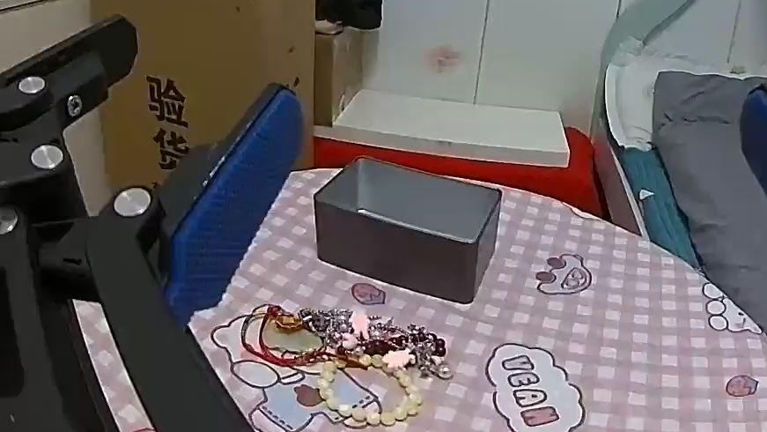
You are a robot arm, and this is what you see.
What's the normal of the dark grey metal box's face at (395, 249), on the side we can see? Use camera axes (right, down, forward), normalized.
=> (-0.40, 0.48, -0.78)
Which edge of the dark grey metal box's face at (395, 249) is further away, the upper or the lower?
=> The lower edge.
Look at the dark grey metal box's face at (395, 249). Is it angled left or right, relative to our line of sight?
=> Left.
